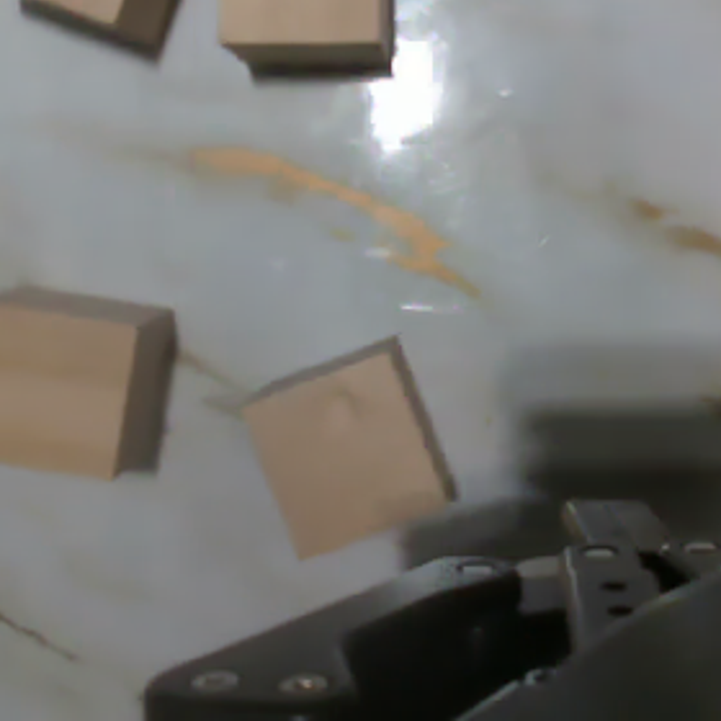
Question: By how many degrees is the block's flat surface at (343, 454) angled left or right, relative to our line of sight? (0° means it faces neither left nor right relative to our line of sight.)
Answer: 6 degrees left.

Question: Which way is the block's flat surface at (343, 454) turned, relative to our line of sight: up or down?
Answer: Down.

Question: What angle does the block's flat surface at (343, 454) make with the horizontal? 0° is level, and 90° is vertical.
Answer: 1 degree.

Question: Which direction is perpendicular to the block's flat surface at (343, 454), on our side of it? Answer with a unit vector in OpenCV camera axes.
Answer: [-0.09, 0.09, -0.99]

